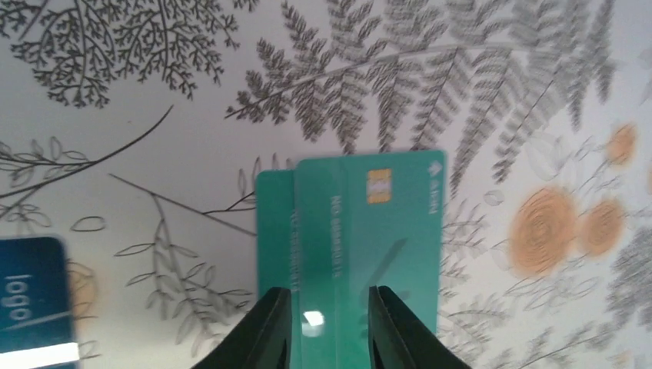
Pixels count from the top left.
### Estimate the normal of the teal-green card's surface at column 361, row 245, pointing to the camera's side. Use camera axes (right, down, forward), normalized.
[0.35, 0.18, -0.92]

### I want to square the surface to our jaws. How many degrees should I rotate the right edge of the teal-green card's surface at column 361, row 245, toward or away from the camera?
Turn it toward the camera by 23°

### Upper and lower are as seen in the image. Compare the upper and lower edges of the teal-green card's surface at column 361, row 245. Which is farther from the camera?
Lower

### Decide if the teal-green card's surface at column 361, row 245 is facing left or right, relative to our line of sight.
Right

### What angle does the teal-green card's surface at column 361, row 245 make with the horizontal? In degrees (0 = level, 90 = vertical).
0°

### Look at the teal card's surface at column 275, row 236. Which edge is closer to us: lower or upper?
Upper

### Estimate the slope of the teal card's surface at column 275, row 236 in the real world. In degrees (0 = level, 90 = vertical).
0°

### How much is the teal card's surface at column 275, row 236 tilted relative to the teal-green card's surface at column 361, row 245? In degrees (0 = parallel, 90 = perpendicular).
1°

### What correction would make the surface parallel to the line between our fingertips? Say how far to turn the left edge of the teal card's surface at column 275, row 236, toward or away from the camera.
Turn it away from the camera by 22°

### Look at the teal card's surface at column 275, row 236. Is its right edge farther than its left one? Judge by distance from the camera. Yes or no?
Yes

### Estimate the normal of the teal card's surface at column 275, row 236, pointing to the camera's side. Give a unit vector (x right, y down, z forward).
[0.34, 0.18, -0.92]

